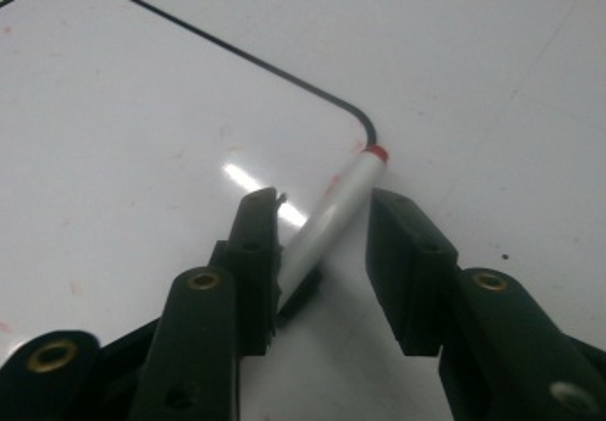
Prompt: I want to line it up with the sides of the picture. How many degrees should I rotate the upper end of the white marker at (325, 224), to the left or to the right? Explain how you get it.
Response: Ends: upper (382, 148); lower (269, 301)
Result: Turn it 36 degrees left.

